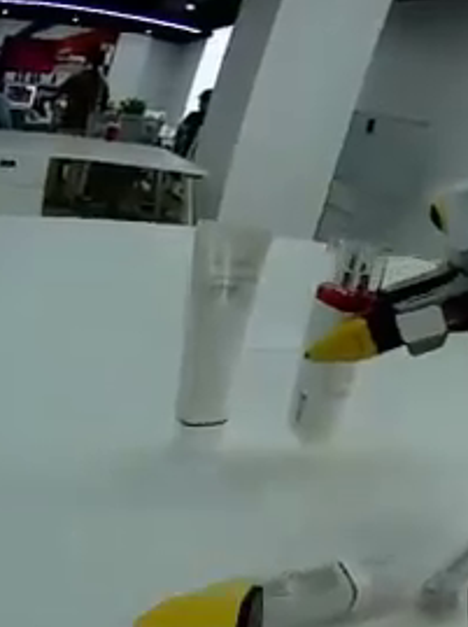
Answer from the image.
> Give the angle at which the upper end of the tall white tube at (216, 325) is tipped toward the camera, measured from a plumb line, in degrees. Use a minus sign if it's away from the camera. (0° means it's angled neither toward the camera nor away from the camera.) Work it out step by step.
Ends: upper (241, 224); lower (195, 427)
Axis, lower to upper (right, down, forward): x=0.22, y=-0.91, z=-0.36
Up: x=0.19, y=-0.91, z=-0.36
Result: 0
